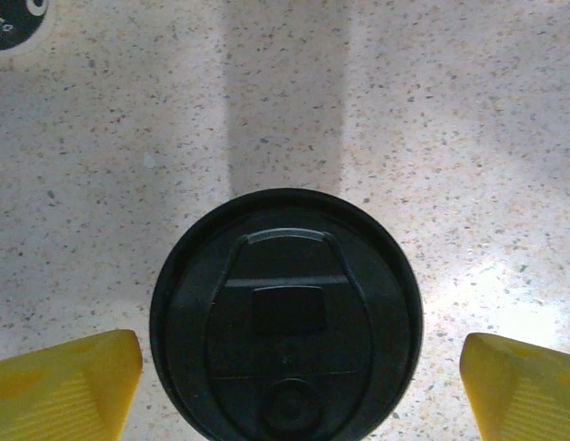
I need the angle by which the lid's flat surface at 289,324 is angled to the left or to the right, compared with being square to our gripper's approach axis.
right by 5°
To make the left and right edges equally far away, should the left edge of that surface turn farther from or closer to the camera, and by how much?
turn it farther from the camera by 3°
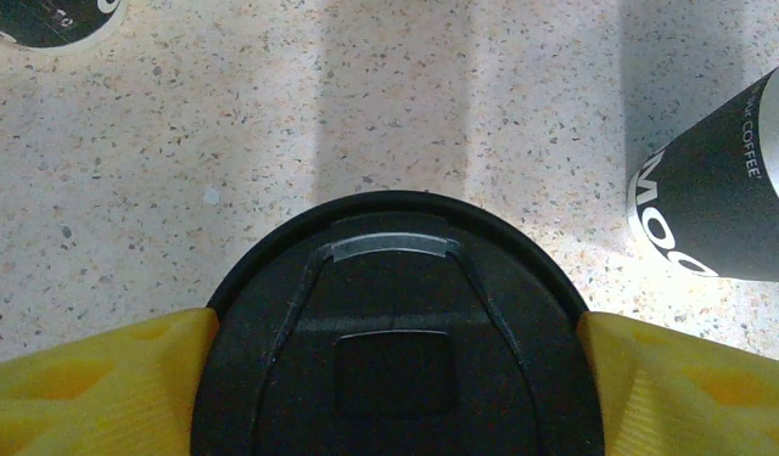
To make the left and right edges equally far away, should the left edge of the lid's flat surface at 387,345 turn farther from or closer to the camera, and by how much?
turn it farther from the camera by 1°
